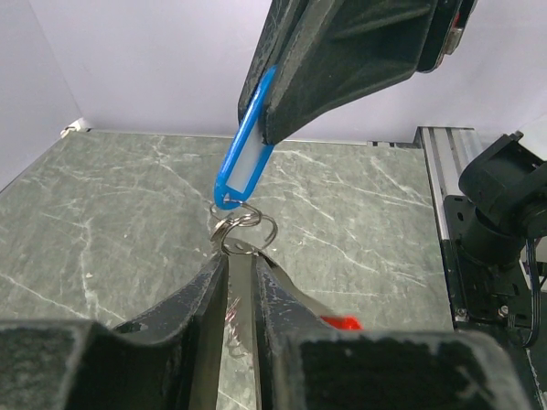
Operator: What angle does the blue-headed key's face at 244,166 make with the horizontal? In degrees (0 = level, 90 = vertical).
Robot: 83 degrees.
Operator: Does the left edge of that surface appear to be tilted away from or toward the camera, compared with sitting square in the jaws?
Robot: Toward.
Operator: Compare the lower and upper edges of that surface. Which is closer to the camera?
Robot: Upper.
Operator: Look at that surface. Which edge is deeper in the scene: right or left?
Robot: Right.
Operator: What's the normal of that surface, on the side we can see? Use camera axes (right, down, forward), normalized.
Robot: x=0.68, y=0.37, z=-0.63
